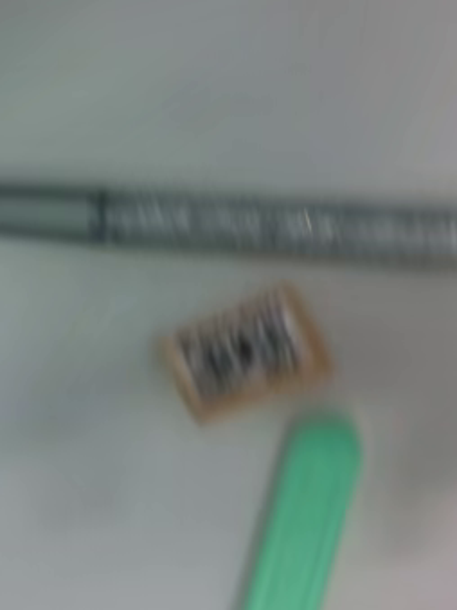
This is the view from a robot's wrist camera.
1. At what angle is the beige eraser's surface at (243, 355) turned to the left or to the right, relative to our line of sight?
4 degrees right
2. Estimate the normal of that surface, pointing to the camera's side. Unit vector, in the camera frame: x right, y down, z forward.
(0.06, -0.07, -1.00)
